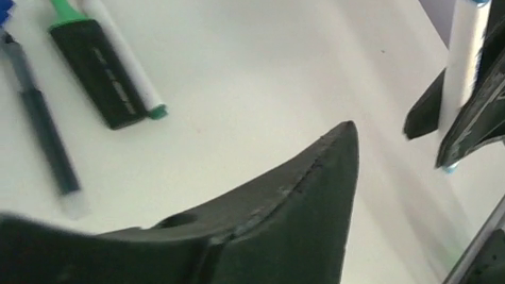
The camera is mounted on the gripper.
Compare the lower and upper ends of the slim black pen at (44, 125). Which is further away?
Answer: upper
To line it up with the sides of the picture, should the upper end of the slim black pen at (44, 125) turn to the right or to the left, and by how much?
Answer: turn it 22° right
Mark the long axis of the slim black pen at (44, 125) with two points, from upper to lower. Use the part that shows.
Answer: (5, 28) and (79, 216)
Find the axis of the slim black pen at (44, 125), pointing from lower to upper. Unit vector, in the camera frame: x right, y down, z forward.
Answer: [-0.39, -0.90, 0.18]
